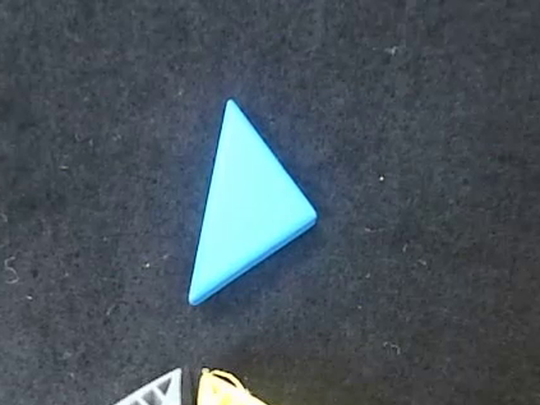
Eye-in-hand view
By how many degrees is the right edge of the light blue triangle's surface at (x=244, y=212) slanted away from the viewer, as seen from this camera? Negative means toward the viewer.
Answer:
-3
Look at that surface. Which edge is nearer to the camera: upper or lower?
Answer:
lower
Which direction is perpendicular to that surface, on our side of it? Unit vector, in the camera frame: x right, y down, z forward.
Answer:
[-0.01, -0.25, -0.97]
